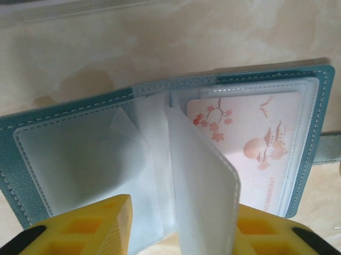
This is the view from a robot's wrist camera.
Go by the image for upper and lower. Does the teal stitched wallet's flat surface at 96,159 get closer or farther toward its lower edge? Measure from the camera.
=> farther
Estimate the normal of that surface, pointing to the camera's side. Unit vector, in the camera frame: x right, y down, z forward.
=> (0.29, 0.34, -0.89)
